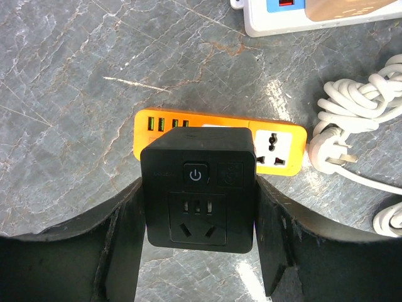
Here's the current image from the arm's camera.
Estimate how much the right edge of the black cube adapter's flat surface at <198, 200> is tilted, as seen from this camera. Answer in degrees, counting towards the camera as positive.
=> 9
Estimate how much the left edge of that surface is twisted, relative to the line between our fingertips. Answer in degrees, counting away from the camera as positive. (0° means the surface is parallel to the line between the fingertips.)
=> 7
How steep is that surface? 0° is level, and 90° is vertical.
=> 7°
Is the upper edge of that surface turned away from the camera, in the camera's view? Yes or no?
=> No
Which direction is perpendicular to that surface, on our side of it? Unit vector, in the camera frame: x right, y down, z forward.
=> (-0.13, 0.20, -0.97)
